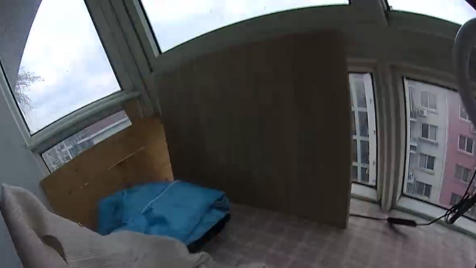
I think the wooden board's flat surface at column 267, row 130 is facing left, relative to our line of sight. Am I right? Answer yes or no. Yes
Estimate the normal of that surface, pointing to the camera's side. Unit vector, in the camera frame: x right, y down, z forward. x=-0.61, y=0.11, z=-0.79
